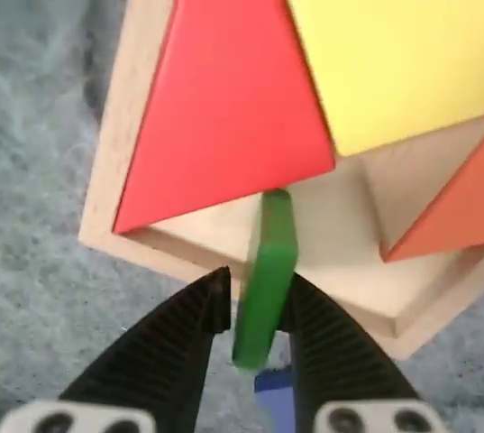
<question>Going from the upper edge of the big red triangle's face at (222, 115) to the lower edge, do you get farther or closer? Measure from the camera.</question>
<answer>Farther</answer>
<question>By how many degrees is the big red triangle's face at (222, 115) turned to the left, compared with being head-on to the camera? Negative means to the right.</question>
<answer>10</answer>
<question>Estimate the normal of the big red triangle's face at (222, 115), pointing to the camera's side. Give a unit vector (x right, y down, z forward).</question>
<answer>x=-0.12, y=0.57, z=-0.81</answer>
